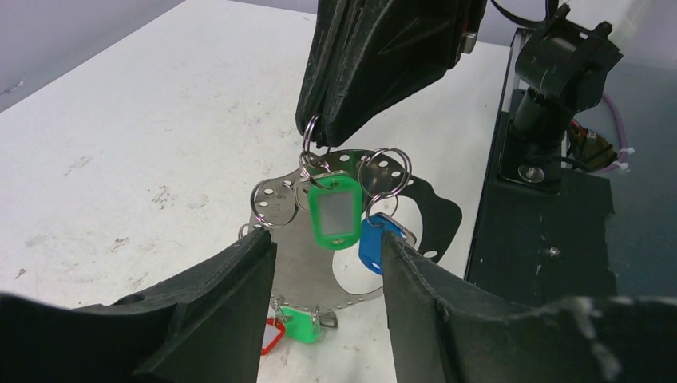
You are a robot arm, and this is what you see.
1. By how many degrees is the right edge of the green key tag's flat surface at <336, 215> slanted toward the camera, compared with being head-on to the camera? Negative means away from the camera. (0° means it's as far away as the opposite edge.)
-4
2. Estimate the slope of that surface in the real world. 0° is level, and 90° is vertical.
59°.
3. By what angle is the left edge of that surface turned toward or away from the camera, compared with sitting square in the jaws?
4° toward the camera.
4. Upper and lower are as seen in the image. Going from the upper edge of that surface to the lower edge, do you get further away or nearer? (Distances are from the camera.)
Further away.
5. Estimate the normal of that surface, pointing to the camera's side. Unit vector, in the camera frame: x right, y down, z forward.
(0.06, 0.33, -0.94)
